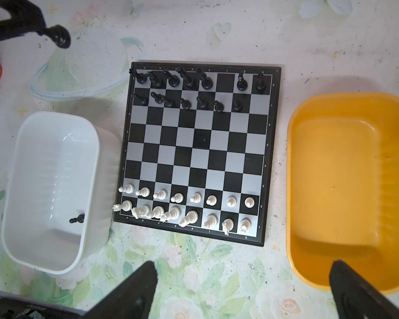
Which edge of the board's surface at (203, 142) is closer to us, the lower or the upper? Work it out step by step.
Normal (right, down, forward): x=-0.37, y=-0.08, z=-0.93
Result: lower
